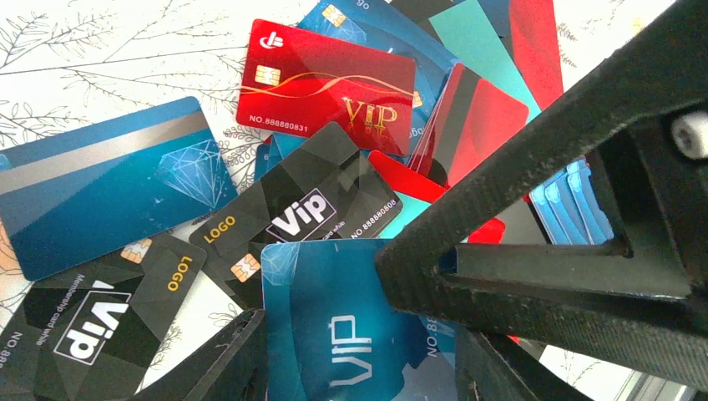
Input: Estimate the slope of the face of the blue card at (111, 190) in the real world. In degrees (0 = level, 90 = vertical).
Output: 1°
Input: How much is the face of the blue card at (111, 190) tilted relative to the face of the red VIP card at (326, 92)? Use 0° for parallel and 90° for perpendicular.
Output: 3°
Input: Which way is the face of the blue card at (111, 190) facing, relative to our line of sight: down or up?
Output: up
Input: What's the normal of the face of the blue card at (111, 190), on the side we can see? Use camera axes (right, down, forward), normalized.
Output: x=0.24, y=-0.14, z=-0.96
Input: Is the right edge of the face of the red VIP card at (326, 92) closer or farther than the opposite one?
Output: farther
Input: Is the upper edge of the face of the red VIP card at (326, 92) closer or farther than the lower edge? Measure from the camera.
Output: farther
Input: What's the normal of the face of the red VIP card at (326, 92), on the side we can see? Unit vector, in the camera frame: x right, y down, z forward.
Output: x=0.28, y=-0.12, z=-0.95
